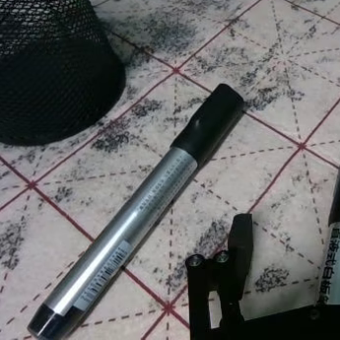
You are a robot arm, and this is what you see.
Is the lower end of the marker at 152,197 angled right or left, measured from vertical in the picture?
left
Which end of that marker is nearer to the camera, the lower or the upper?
the lower end
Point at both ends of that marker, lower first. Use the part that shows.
39,339 and 235,91
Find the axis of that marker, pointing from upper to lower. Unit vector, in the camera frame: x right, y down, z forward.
(-0.58, 0.77, -0.28)
